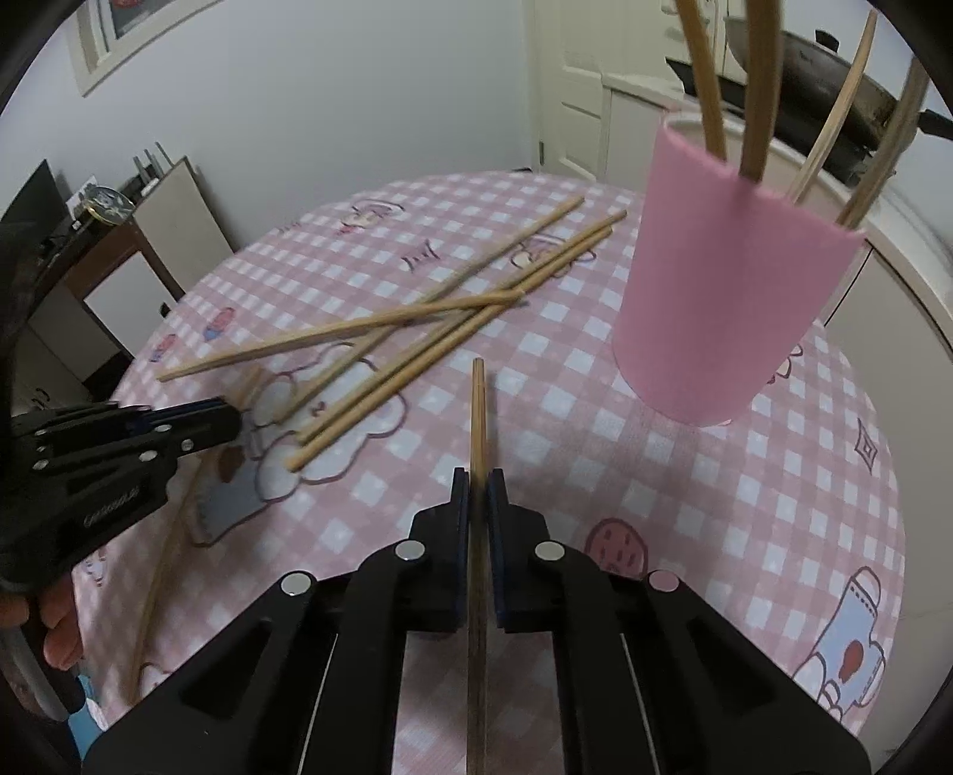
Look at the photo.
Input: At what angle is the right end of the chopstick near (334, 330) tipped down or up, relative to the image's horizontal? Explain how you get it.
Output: Ends: right (519, 294); left (157, 381)
Result: up by 14 deg
